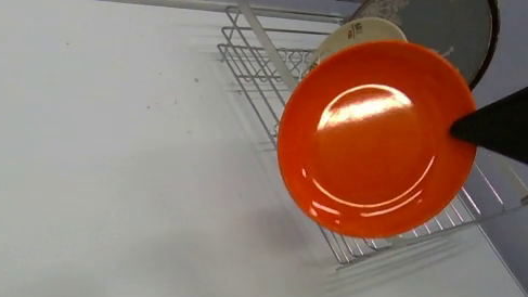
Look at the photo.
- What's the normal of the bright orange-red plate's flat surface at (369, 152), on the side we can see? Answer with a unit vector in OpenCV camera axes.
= x=0.10, y=-0.16, z=-0.98
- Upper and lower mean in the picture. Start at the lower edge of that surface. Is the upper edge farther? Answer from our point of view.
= Yes
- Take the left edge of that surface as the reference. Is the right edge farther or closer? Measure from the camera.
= Farther
